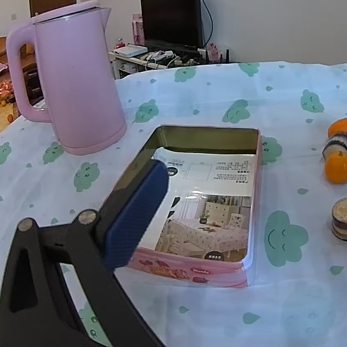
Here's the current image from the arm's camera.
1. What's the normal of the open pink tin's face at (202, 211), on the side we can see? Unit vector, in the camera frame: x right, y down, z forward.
(-0.20, -0.75, -0.64)
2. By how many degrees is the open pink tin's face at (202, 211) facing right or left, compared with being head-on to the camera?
12 deg left
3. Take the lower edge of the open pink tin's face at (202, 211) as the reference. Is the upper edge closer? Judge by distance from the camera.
nope
